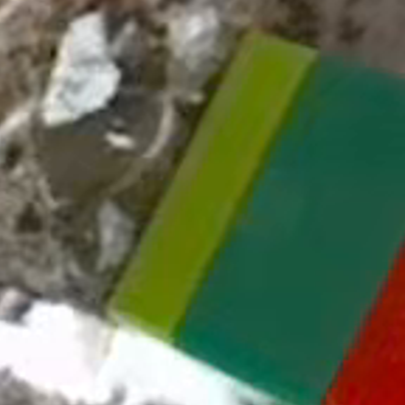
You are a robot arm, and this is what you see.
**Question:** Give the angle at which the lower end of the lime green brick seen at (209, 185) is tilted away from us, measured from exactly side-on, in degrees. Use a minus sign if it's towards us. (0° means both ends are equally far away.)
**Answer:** -4

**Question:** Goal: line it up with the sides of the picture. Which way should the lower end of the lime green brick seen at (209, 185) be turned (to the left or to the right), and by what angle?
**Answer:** Turn it 26 degrees to the right

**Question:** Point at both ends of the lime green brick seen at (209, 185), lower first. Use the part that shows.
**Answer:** (138, 329) and (280, 38)

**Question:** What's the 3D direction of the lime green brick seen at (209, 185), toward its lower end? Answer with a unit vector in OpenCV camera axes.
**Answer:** [-0.45, 0.89, -0.07]

